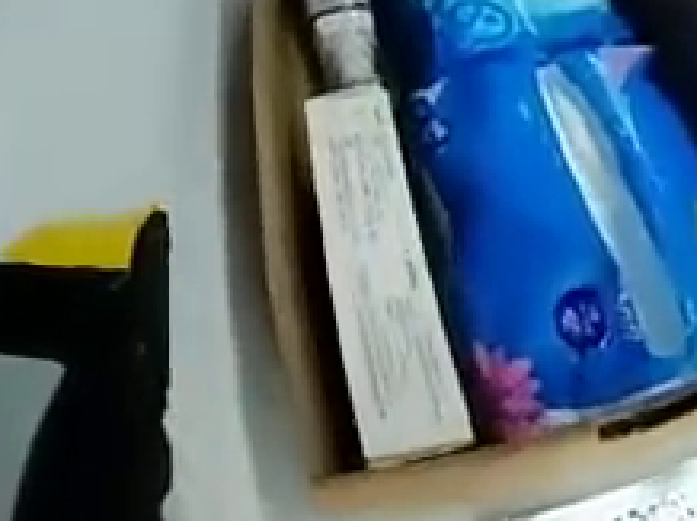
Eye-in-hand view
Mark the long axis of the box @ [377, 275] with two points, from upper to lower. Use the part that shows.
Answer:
[343, 89] and [420, 457]
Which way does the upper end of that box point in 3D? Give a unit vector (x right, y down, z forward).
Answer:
x=-0.14, y=-0.91, z=0.40
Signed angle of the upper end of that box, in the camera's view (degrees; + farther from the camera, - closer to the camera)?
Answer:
24
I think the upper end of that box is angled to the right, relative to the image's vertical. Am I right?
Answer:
No
